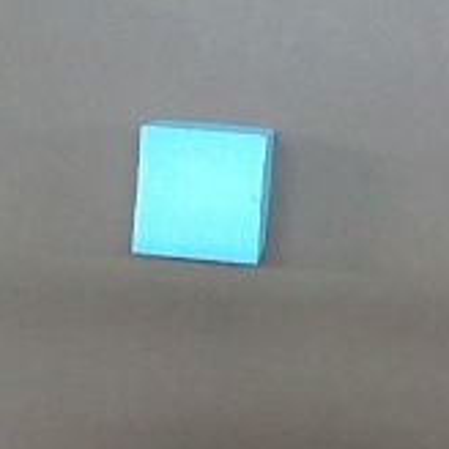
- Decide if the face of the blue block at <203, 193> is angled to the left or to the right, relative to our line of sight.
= to the left
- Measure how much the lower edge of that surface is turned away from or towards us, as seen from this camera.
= 3 degrees away from us
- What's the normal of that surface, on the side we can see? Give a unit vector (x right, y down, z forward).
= [-0.13, 0.09, -0.99]
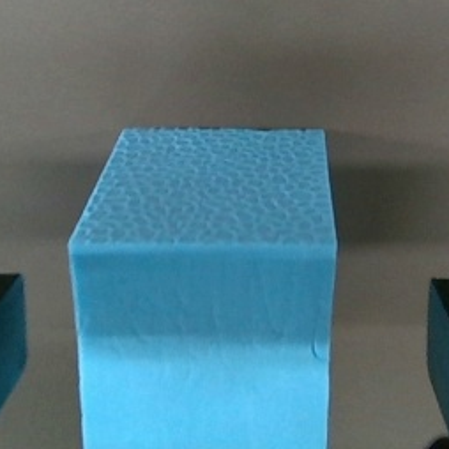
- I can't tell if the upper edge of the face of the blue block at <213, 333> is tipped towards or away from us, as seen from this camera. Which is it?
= towards us
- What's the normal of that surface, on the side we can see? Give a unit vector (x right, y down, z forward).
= [-0.06, 0.52, -0.85]
